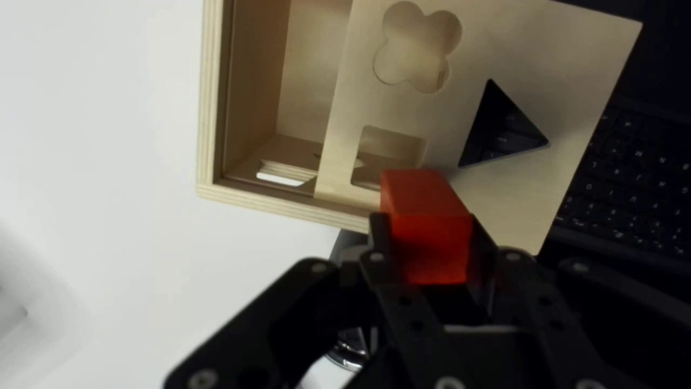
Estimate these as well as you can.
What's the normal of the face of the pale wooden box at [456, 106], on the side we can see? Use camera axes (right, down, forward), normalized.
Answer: (-0.14, 0.36, -0.92)
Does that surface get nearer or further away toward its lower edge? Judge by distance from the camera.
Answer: further away
